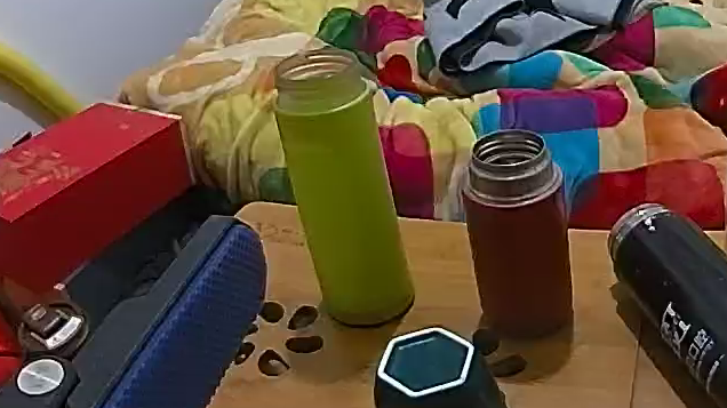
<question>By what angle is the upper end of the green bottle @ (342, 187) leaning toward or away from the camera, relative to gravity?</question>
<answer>3° away from the camera</answer>
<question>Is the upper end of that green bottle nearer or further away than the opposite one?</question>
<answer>nearer</answer>
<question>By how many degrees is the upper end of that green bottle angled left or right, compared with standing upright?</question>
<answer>2° right</answer>
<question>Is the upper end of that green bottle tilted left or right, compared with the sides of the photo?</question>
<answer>left</answer>
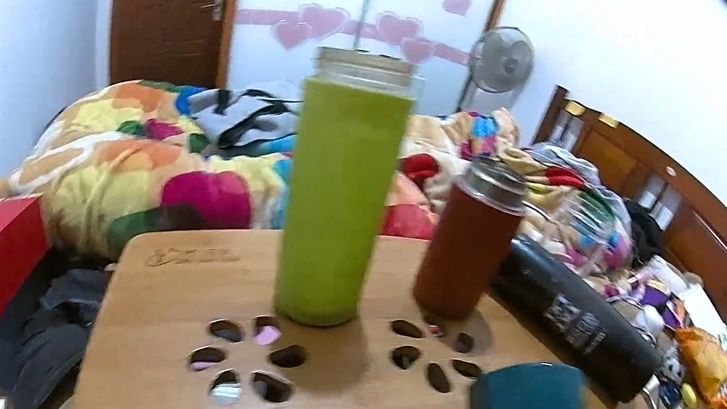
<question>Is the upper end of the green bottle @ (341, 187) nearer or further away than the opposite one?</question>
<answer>nearer</answer>
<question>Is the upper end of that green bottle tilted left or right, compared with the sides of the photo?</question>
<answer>right</answer>
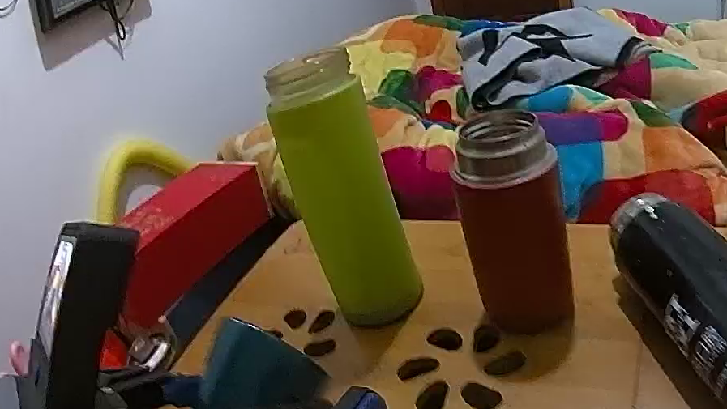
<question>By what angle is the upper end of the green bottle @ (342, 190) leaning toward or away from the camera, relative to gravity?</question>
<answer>2° away from the camera</answer>
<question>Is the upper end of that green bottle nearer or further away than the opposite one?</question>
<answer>nearer</answer>
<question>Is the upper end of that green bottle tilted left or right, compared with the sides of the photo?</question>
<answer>left</answer>
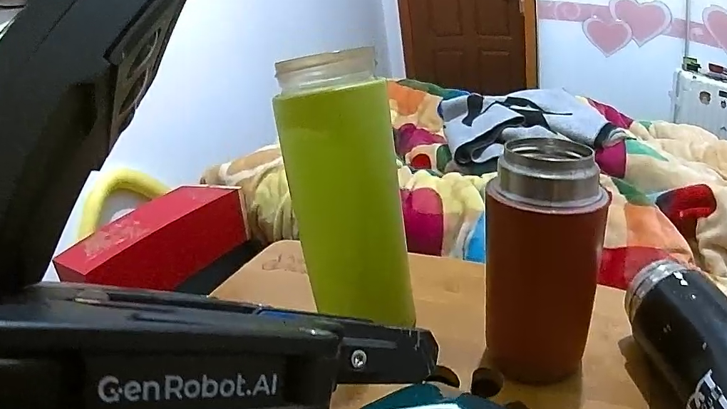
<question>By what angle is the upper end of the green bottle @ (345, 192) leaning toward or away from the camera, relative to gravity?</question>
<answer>2° away from the camera</answer>
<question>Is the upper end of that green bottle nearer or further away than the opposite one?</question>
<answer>nearer</answer>
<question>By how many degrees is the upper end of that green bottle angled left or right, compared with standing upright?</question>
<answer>1° left</answer>
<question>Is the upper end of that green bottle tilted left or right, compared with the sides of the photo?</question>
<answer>left</answer>
